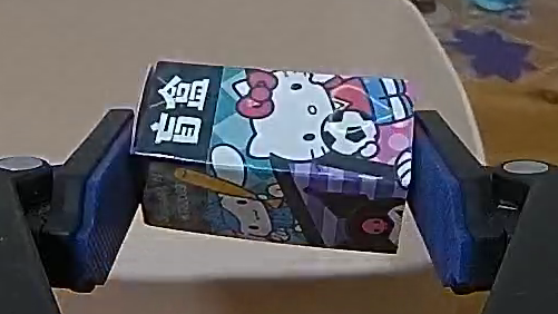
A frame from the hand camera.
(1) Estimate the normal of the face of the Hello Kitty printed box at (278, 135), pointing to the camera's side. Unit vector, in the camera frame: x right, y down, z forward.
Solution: [0.00, -0.60, -0.80]
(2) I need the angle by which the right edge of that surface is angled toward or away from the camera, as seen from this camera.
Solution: 0°
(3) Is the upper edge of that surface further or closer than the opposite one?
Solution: further
